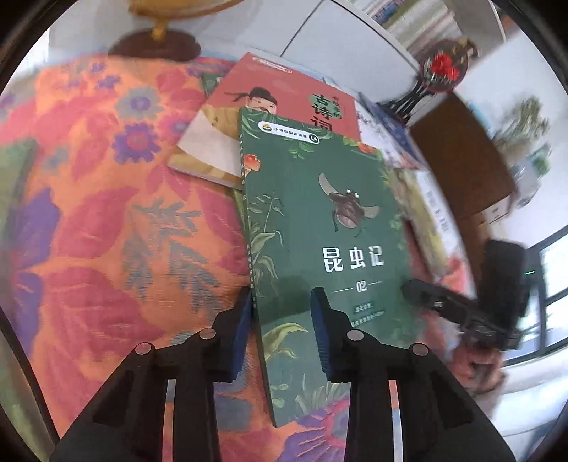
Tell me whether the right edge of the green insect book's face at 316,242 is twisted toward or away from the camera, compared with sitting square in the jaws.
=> away from the camera
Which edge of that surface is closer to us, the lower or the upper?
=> the lower edge
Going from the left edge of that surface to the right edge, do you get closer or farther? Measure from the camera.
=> farther
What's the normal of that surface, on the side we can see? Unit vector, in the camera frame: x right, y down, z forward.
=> x=0.45, y=-0.29, z=-0.84
